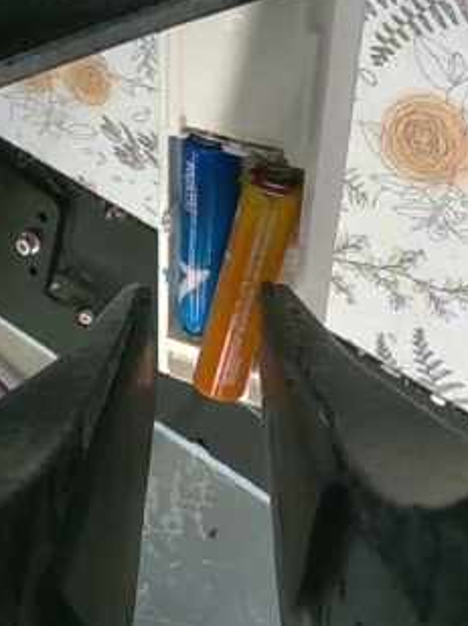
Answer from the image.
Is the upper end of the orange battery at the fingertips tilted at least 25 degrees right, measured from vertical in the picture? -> no
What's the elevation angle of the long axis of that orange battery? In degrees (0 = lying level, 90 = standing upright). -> 4 degrees
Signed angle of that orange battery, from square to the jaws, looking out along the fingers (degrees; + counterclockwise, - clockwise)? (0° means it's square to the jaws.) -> -14
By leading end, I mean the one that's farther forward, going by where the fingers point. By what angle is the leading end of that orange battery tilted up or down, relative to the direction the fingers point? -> 68 degrees up
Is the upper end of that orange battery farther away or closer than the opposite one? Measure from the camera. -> closer
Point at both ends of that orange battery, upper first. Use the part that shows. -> (278, 166) and (212, 398)
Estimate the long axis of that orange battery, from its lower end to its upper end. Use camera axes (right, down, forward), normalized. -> x=0.23, y=-0.80, z=-0.56
